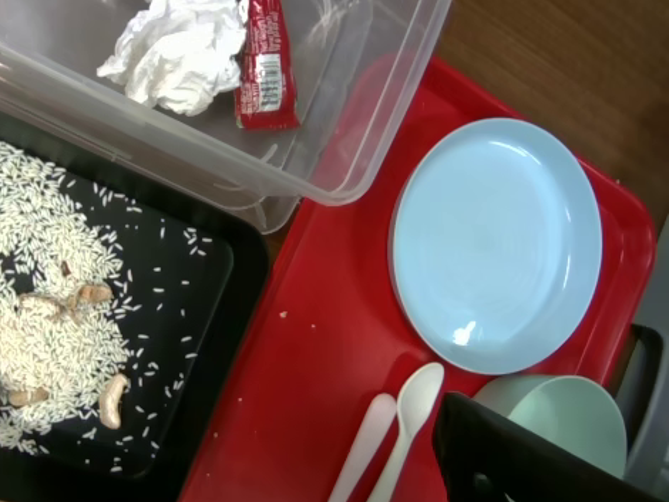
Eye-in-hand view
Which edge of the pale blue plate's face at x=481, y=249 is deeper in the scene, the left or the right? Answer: The right edge
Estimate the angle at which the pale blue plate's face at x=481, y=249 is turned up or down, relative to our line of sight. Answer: 2 degrees down
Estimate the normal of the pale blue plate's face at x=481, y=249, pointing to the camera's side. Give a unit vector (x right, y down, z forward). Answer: x=0.47, y=0.03, z=-0.88
